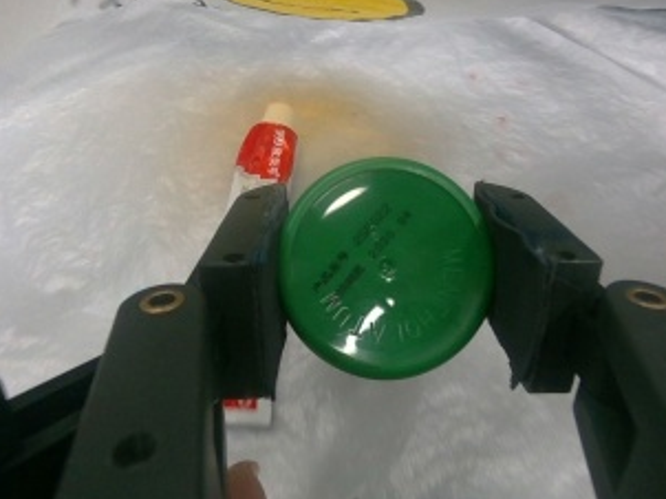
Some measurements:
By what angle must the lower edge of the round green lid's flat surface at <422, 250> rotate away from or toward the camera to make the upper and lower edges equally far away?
turn it 3 deg away from the camera
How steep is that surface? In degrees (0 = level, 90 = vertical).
34 deg
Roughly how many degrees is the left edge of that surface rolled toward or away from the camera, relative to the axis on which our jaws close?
5 deg toward the camera
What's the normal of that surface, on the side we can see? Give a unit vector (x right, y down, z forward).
[0.03, -0.06, -1.00]
